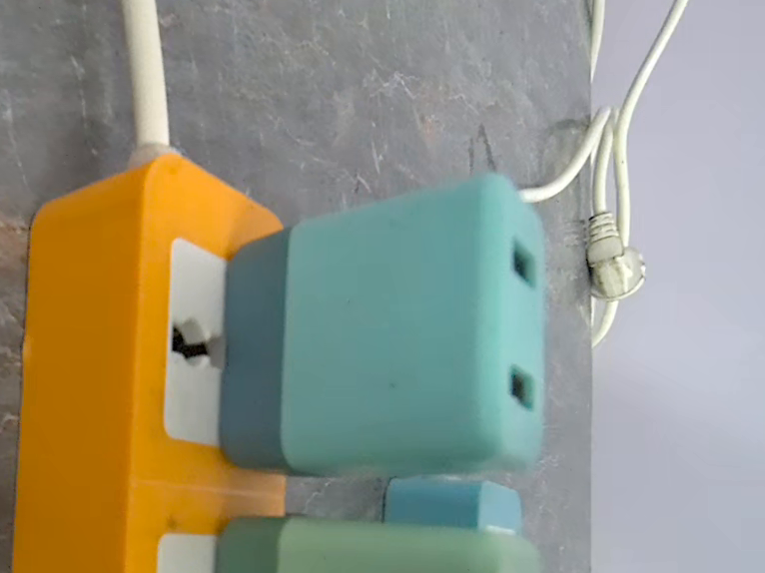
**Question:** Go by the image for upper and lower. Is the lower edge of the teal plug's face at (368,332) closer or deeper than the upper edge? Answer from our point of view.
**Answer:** closer

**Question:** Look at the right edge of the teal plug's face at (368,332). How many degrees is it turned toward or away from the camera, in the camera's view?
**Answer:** toward the camera by 25°

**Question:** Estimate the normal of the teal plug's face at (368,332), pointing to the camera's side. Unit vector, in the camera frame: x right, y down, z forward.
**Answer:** (-0.41, -0.26, -0.87)

